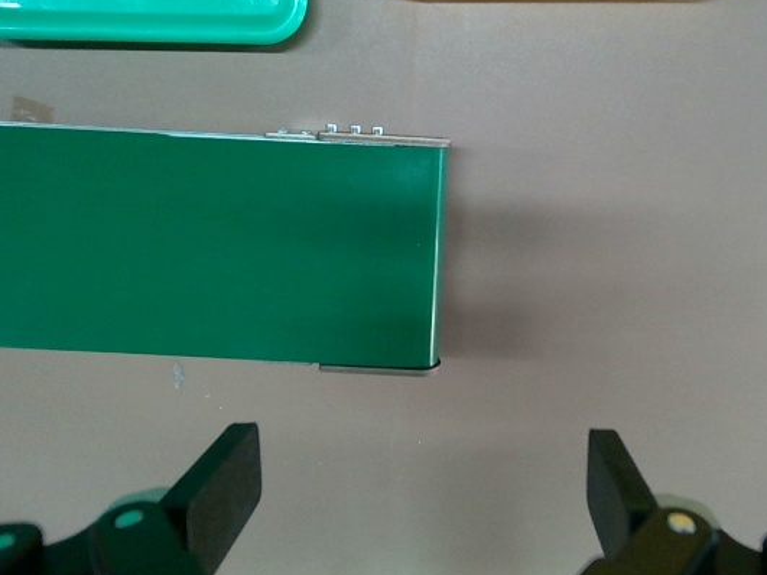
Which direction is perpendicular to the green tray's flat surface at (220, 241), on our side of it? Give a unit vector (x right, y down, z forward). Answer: x=-0.12, y=0.32, z=-0.94
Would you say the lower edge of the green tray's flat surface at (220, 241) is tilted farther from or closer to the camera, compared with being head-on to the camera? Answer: farther from the camera
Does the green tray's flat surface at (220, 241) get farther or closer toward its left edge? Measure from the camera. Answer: farther
